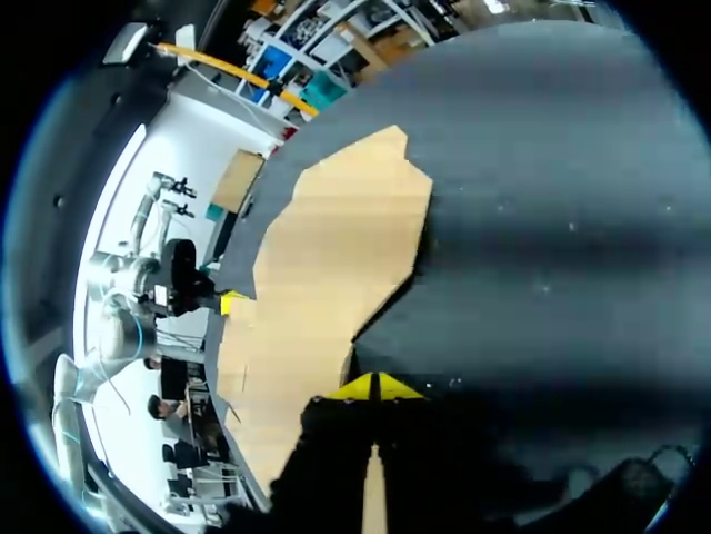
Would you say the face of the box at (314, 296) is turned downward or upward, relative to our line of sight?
up
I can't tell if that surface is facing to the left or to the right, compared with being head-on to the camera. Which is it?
left
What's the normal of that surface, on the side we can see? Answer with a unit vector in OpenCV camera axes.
x=-0.71, y=-0.32, z=-0.62
